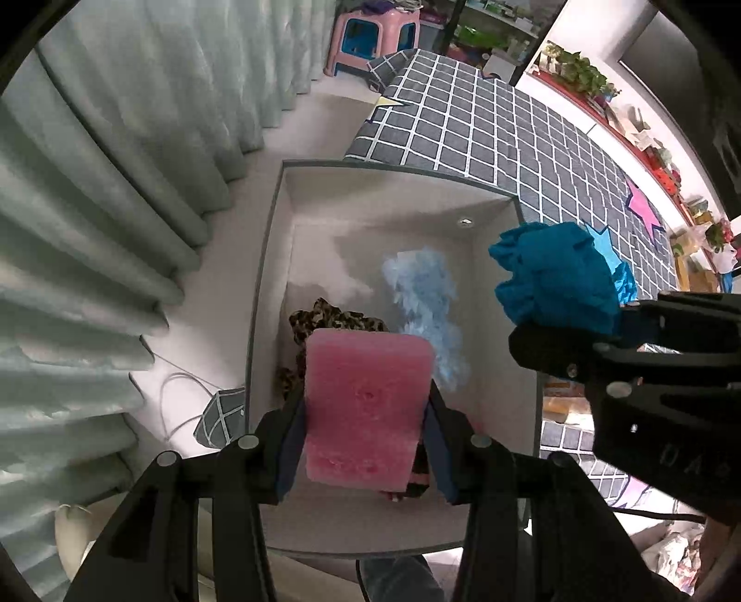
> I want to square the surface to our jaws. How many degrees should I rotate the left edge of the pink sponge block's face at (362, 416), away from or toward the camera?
Turn it toward the camera by 3 deg
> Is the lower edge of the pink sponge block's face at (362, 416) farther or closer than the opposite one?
Farther
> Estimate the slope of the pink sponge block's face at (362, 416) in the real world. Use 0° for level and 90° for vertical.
23 deg
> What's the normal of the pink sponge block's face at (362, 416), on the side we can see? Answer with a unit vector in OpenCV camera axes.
(-0.02, 0.13, -0.99)
